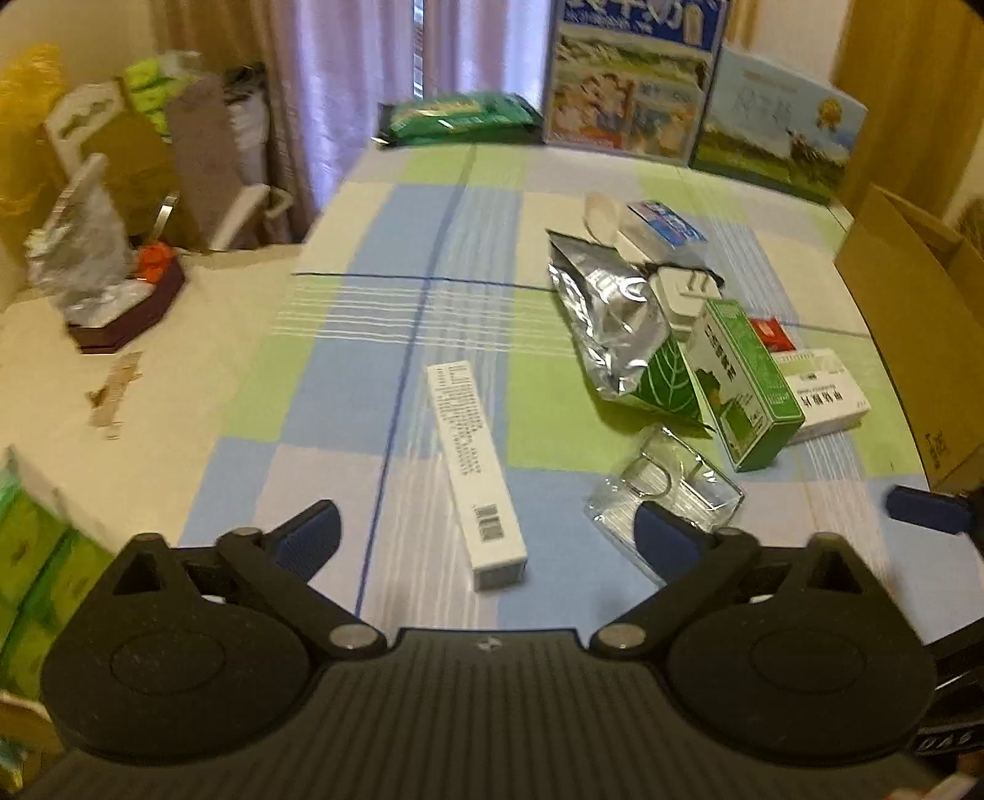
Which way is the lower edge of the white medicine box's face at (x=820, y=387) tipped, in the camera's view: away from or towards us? Towards us
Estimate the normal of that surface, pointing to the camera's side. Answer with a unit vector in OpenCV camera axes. (0.04, -0.61, -0.79)
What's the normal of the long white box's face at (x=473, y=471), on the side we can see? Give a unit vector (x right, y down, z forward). (0.04, -0.61, -0.79)
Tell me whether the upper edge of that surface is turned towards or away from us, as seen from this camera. Away from us
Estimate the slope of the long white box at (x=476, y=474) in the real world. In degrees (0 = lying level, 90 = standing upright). 1 deg
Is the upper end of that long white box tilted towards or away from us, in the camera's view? Away from us
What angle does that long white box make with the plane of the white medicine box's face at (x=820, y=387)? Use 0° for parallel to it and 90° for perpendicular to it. 0 deg
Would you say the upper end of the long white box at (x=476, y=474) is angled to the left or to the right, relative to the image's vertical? To the left
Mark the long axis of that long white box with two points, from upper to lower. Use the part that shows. (x=446, y=361) and (x=507, y=586)
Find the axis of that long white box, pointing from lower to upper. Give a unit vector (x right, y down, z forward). (-0.25, -0.78, 0.58)
